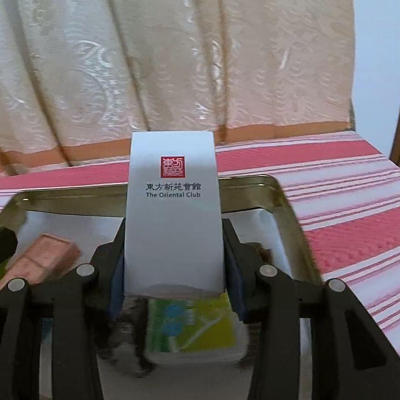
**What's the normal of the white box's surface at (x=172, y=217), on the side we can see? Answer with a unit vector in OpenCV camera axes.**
[0.10, -0.30, -0.95]

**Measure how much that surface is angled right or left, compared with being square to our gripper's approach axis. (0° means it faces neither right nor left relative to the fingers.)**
0 degrees.

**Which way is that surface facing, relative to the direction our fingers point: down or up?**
Up.

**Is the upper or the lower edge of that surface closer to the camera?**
Lower.

